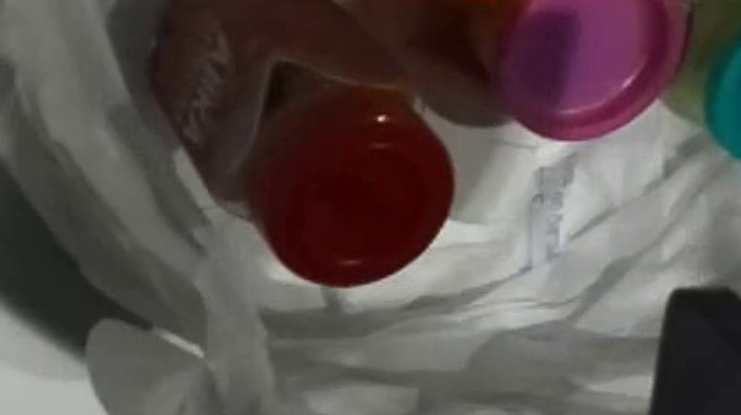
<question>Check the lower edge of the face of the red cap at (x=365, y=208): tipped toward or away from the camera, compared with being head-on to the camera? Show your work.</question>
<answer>Normal (right, down, forward): (0.36, 0.45, -0.81)
Result: away</answer>
